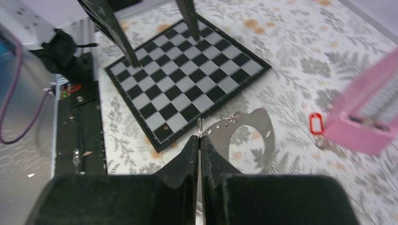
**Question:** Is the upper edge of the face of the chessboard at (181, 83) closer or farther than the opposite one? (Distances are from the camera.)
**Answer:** farther

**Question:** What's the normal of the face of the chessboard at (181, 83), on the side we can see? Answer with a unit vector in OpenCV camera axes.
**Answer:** x=-0.19, y=-0.48, z=-0.86

